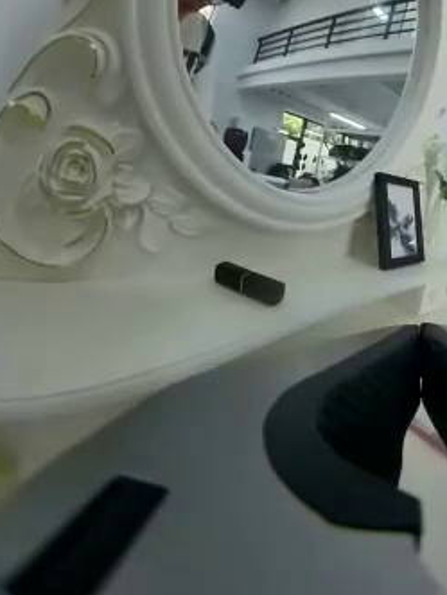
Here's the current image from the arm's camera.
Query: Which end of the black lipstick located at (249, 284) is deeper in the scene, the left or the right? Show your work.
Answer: Ends: left (215, 268); right (283, 298)
Axis, right to left (right, down, forward): (-0.75, -0.37, 0.55)
Result: left
